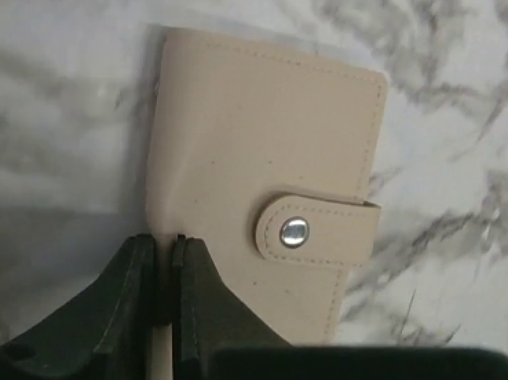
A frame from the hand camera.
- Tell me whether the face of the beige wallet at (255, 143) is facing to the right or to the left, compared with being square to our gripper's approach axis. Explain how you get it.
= Normal (right, down, forward): [0.45, 0.23, -0.86]
Fingers: [-0.08, -0.78, 0.63]
Result: Right.
